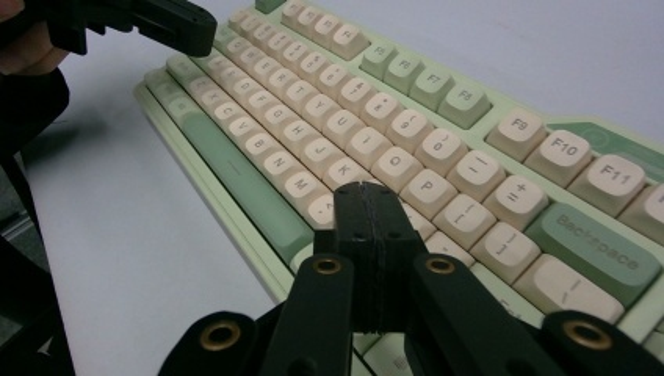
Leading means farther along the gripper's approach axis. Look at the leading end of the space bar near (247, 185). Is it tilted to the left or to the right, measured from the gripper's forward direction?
To the left
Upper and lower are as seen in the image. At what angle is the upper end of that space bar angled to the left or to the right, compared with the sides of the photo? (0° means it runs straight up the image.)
To the left by 40 degrees
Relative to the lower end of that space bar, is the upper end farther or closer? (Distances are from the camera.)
Farther
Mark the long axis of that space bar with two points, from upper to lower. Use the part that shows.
(189, 115) and (301, 250)
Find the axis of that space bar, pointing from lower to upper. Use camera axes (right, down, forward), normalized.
x=-0.61, y=-0.58, z=0.53
